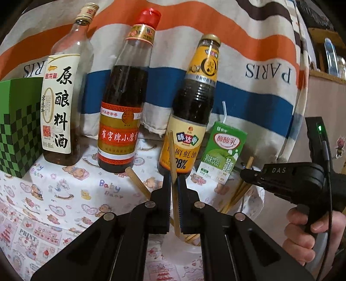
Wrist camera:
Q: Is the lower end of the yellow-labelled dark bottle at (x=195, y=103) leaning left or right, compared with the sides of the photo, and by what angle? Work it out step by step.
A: Ends: lower (x=177, y=174); upper (x=209, y=33)
Result: left by 13 degrees
